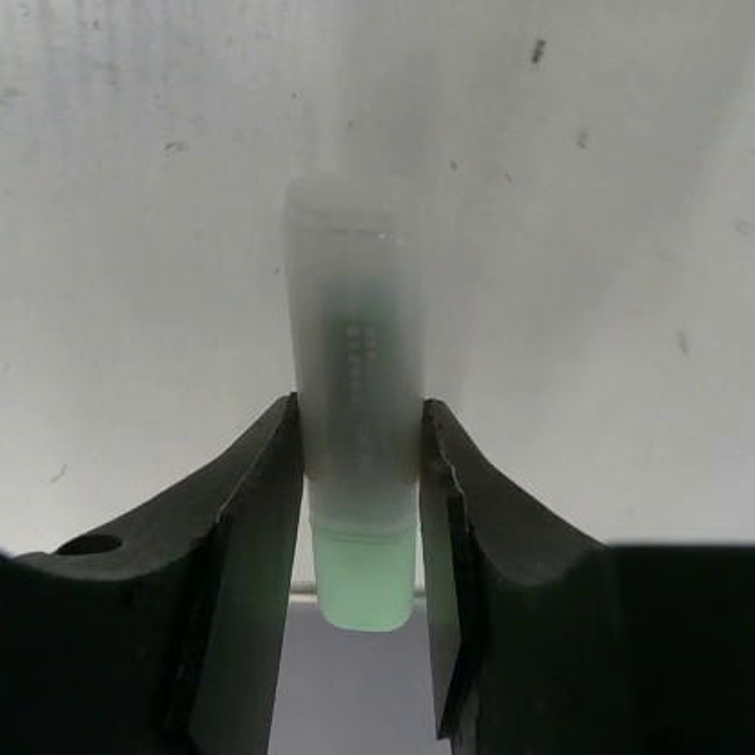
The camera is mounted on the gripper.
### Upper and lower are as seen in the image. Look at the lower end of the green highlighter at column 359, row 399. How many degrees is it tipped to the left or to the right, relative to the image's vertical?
right by 2 degrees

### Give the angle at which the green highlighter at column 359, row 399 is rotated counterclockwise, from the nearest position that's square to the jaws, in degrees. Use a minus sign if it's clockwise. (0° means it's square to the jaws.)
1

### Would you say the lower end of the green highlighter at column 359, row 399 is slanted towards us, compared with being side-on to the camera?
no

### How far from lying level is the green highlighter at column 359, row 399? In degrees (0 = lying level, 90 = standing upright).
18 degrees

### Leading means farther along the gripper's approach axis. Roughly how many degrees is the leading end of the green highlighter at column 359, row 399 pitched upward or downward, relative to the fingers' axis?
up by 62 degrees

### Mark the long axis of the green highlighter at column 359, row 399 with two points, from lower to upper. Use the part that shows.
column 368, row 631 and column 350, row 178

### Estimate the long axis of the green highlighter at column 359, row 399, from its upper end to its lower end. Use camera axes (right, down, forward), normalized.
x=0.02, y=0.89, z=0.45

